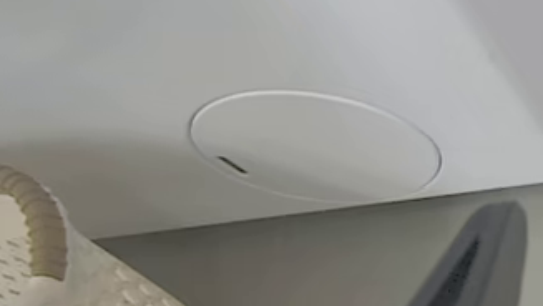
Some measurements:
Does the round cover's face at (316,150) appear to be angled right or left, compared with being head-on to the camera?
left
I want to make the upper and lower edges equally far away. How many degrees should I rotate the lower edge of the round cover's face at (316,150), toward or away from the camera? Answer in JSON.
{"turn": "toward", "degrees": 64}
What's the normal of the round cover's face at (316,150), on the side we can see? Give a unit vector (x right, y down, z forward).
(-0.19, 0.89, -0.42)
